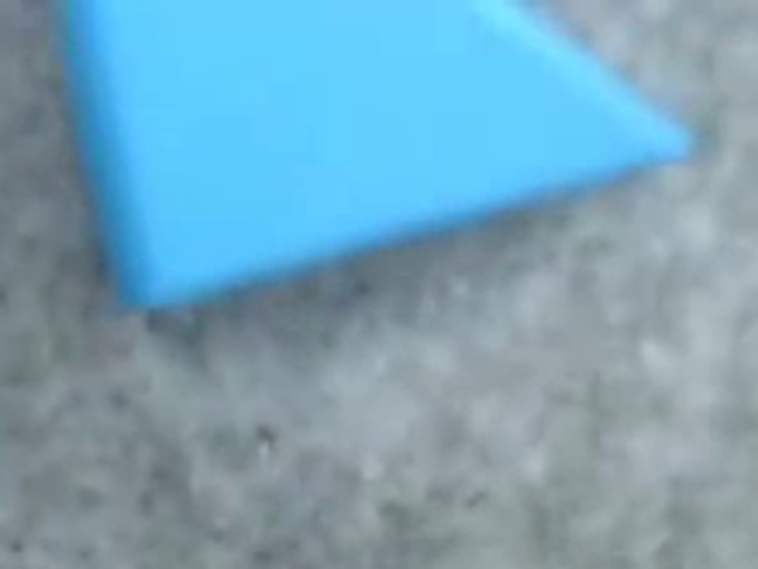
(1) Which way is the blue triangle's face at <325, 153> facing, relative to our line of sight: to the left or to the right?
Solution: to the right
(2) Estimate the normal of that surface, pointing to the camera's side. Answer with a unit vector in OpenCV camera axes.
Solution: [0.24, 0.08, -0.97]
